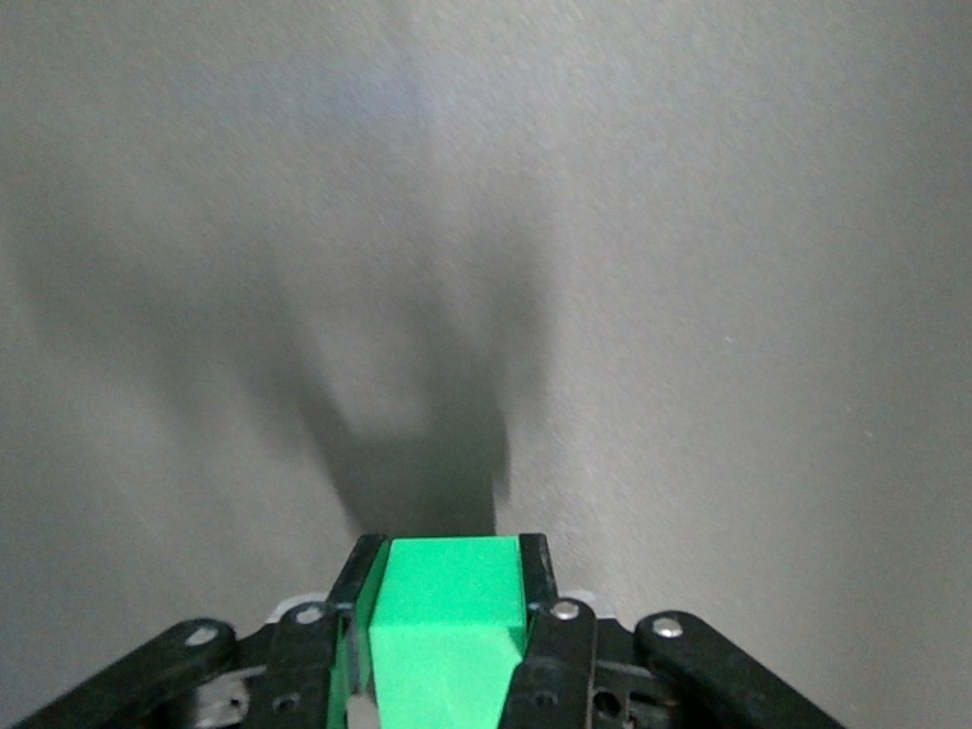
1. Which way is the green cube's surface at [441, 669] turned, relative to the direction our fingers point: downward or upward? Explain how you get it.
Normal (right, down, forward): (0.00, 0.22, -0.98)
Fingers: (0.01, -0.08, 1.00)
Result: downward
